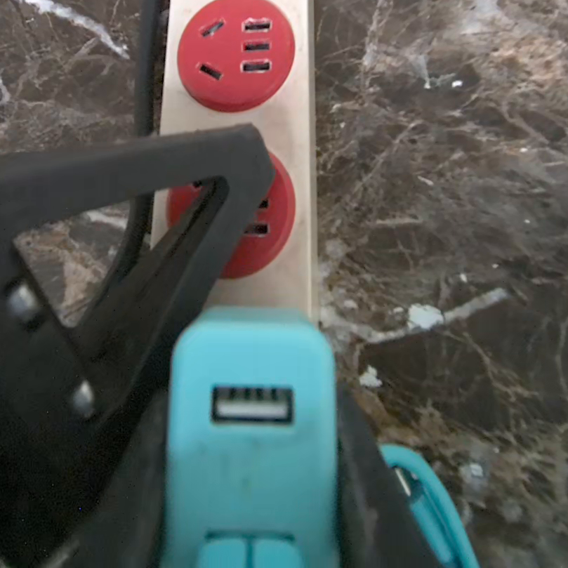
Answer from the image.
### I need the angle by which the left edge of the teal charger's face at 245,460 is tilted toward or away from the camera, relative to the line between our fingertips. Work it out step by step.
Normal (right, down, forward): (0.04, 0.05, -1.00)
Line between the fingertips: (1.00, 0.00, 0.07)
Result: away by 2 degrees

